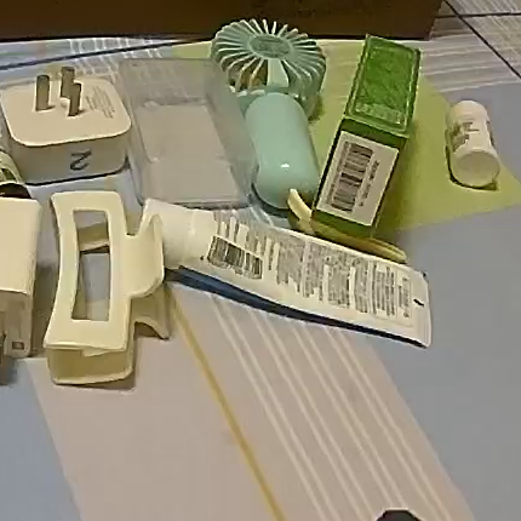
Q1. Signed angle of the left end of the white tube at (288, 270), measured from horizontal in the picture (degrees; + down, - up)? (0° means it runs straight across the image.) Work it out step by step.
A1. Ends: left (138, 229); right (437, 313)
Result: -16

